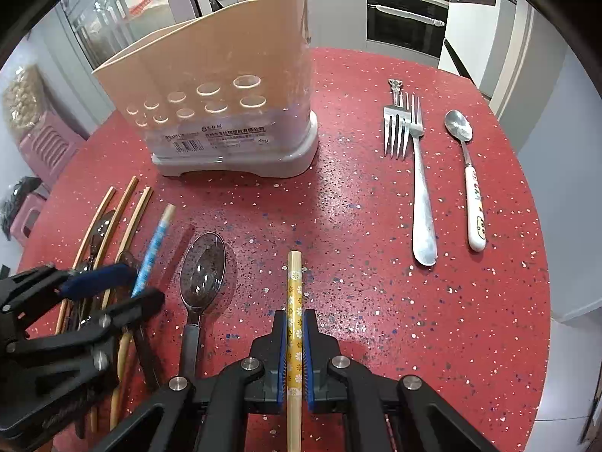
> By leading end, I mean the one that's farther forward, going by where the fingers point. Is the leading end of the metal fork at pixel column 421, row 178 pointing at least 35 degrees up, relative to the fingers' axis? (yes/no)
yes
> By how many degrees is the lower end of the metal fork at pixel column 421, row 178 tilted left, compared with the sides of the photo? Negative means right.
-3
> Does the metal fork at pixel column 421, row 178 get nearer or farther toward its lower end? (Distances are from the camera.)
nearer
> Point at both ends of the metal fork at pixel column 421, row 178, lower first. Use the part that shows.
column 420, row 265 and column 410, row 94
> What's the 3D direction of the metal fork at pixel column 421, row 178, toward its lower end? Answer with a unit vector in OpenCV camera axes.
x=-0.27, y=0.85, z=-0.45
